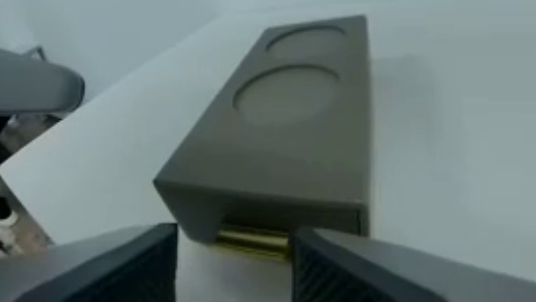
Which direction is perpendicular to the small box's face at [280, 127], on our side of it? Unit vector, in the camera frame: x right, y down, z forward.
[-0.22, -0.73, -0.65]

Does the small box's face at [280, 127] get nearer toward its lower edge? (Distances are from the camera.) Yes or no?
yes

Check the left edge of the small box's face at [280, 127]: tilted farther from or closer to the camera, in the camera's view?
farther from the camera

